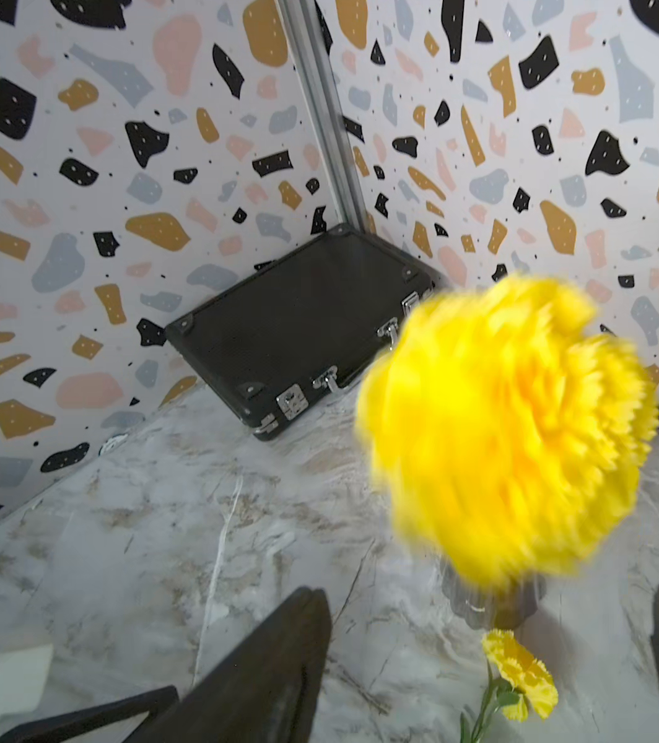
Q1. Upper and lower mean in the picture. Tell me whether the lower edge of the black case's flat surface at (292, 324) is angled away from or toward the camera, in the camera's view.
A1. toward

